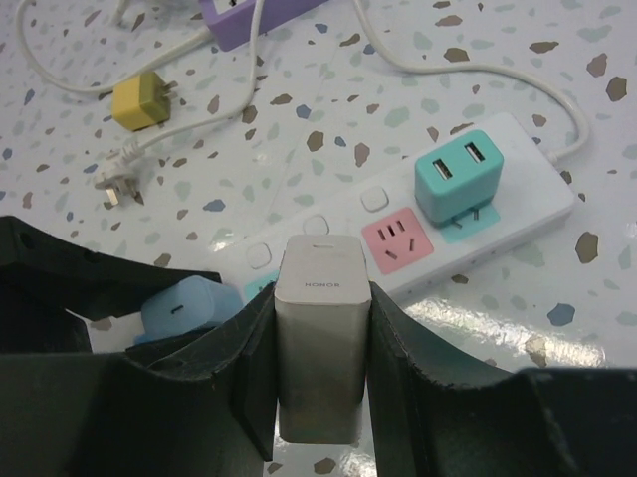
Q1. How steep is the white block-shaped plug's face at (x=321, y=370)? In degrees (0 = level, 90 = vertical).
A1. 45 degrees.

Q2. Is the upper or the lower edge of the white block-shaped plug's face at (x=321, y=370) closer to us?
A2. Upper.

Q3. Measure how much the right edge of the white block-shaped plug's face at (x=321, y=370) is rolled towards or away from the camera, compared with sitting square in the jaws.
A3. 1 degree away.

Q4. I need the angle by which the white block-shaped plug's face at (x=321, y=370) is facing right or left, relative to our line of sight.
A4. 1 degree right.

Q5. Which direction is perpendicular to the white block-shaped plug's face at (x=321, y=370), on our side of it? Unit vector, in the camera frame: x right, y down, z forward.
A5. x=0.00, y=0.37, z=-0.93

